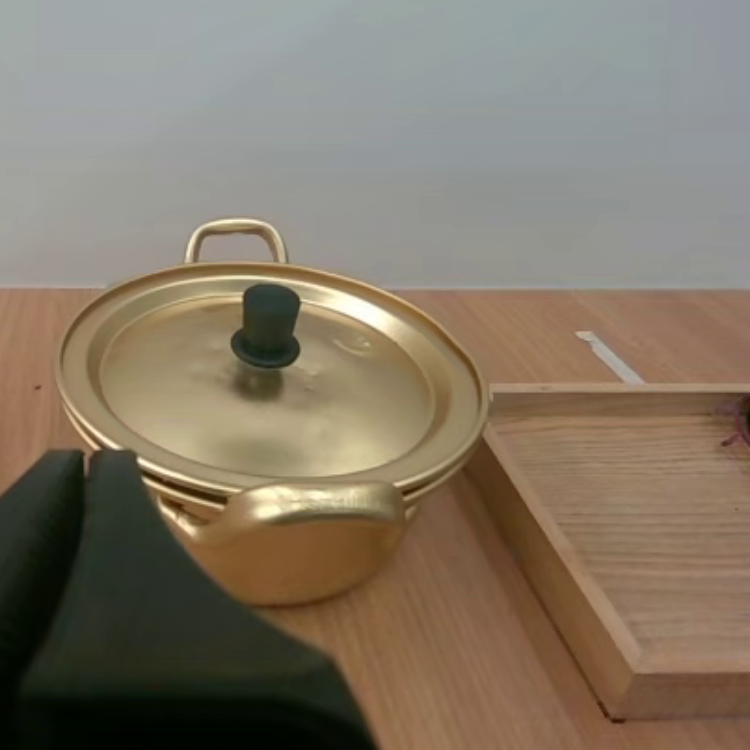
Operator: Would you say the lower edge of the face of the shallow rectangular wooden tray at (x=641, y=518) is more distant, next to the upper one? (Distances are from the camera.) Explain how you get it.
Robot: Normal (right, down, forward): [0.17, -0.83, -0.54]
Result: No.
